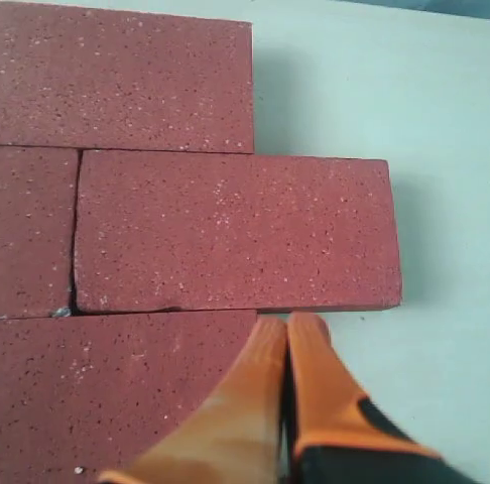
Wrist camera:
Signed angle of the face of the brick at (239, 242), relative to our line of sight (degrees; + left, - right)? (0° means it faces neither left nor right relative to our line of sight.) -4
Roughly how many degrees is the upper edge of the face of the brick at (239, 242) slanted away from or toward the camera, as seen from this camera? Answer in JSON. {"direction": "away", "degrees": 12}
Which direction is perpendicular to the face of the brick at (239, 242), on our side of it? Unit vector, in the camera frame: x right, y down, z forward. [0.08, -0.21, -0.97]
